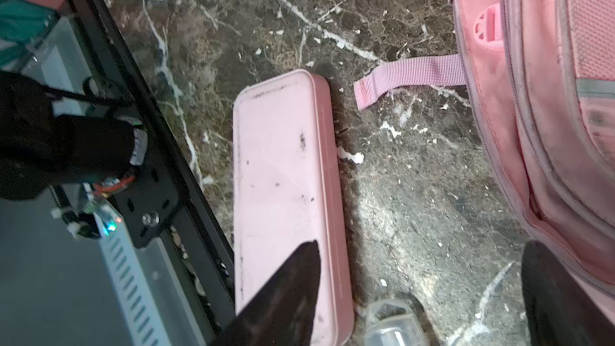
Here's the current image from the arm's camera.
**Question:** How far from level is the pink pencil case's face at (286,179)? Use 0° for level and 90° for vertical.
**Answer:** 0°

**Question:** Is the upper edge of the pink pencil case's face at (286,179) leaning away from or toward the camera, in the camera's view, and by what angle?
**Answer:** 0°

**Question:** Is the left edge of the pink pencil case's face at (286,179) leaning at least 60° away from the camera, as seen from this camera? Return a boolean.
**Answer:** false

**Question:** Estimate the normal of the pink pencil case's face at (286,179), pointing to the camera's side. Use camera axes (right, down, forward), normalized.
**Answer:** (-0.60, 0.00, -0.80)

